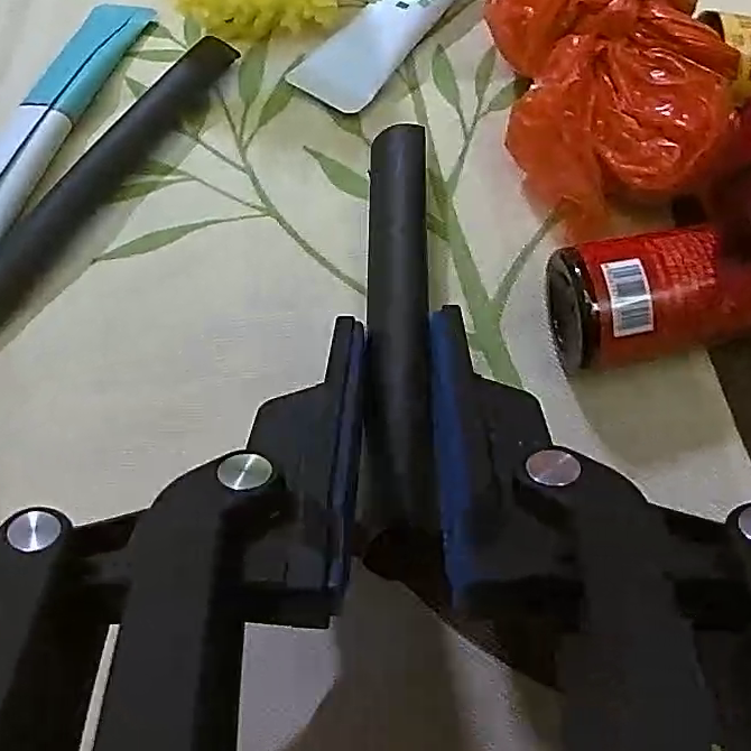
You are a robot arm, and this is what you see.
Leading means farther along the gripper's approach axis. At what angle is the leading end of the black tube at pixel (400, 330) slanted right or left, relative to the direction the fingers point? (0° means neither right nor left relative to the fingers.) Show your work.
Ends: upper (395, 123); lower (405, 536)
Axis, lower to upper (right, down, forward): (0.00, -0.91, 0.42)
Fingers: (0.02, -0.54, 0.84)
Result: Left by 1 degree
